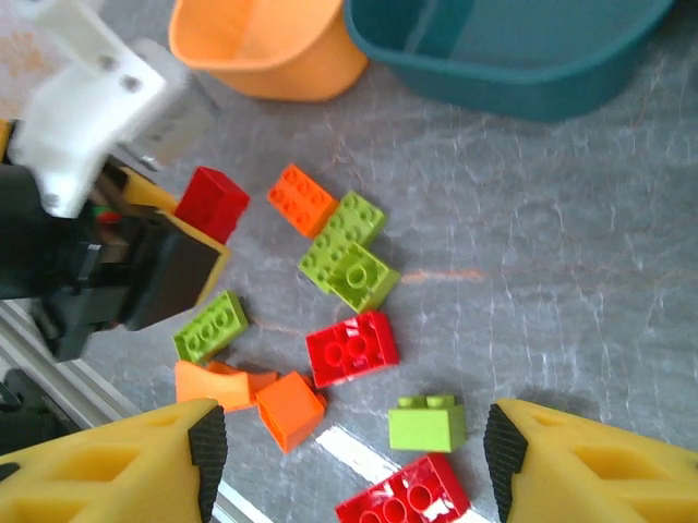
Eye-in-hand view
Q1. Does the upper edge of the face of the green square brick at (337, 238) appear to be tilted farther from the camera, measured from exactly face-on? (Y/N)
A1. Y

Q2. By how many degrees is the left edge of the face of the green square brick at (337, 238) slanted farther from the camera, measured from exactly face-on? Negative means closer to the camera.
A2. 30

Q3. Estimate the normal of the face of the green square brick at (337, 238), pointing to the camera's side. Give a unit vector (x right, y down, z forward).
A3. [-0.46, -0.20, -0.86]

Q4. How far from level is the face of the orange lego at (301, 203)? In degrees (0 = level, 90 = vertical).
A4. 1°.

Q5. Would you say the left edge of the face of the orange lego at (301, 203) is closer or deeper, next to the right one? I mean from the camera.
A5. Deeper.

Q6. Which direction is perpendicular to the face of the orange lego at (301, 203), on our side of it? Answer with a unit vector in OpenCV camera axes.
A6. [-0.48, -0.21, -0.85]

